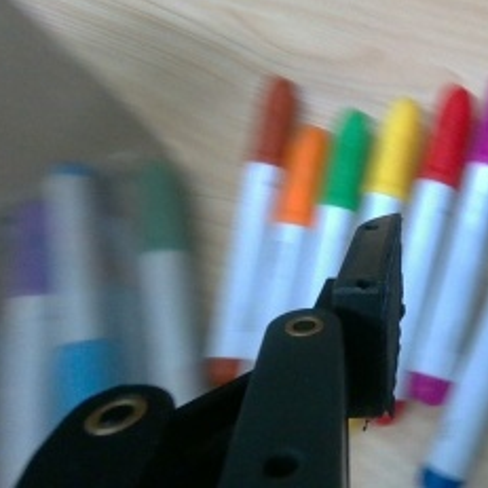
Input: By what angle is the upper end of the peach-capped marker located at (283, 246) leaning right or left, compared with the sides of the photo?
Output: right by 17°
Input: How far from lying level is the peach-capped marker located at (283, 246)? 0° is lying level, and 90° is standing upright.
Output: 2°
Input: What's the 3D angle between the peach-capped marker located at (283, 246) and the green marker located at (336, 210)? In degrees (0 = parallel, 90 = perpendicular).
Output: 2°
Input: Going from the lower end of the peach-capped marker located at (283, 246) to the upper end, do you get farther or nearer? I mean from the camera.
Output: farther
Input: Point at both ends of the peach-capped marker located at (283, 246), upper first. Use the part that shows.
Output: (318, 128) and (245, 371)
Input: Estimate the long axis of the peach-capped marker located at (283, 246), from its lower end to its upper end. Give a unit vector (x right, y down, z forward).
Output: x=0.28, y=-0.95, z=0.15
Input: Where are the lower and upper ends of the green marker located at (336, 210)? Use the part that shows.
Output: (312, 308) and (360, 112)
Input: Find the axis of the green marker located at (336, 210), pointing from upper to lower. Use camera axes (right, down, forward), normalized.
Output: x=-0.26, y=0.95, z=-0.16
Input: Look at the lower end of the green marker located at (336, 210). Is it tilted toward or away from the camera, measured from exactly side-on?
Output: toward
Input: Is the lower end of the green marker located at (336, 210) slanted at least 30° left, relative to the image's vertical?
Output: no
